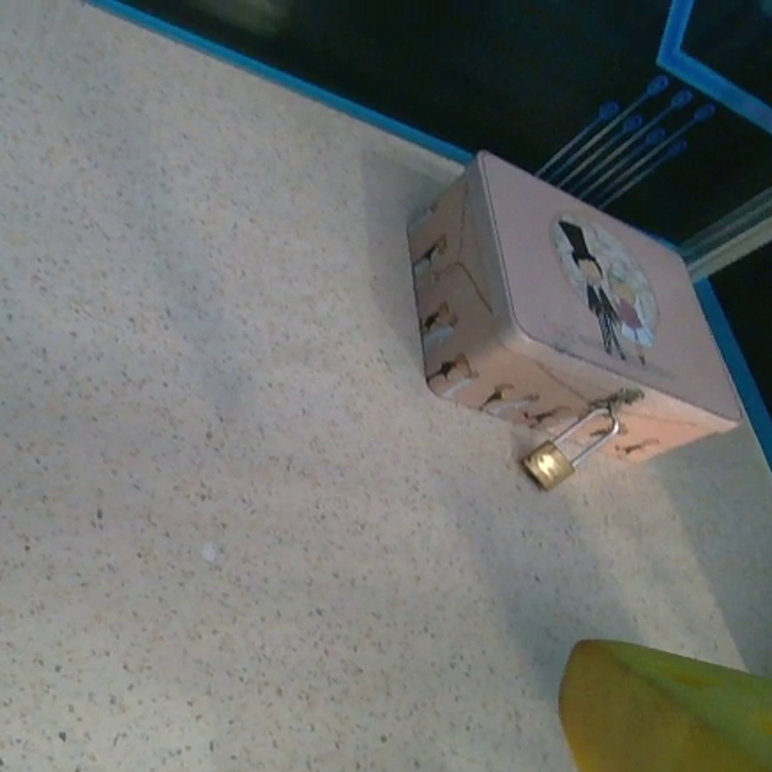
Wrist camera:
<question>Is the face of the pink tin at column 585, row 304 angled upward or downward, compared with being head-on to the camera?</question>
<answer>upward</answer>
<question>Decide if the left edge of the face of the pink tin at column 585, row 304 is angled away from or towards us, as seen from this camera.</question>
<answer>towards us</answer>
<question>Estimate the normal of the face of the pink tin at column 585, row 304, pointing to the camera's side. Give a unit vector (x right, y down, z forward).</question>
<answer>(0.62, -0.44, -0.65)</answer>
